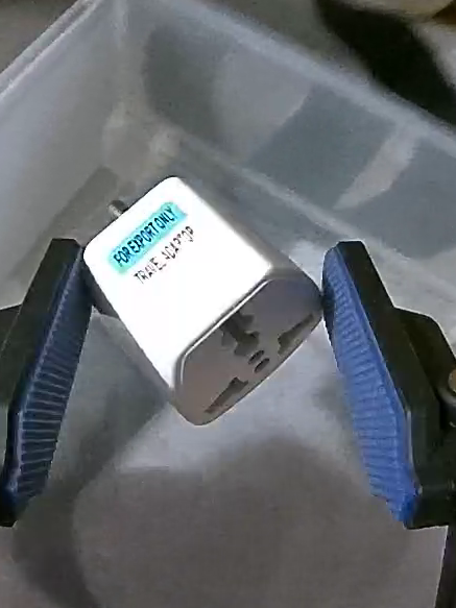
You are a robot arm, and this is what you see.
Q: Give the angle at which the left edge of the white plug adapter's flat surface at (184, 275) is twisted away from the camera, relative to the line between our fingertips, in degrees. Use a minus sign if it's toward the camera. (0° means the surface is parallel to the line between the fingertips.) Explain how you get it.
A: Normal (right, down, forward): (-0.21, -0.39, -0.90)
Line between the fingertips: (1.00, 0.00, 0.04)
Result: 14
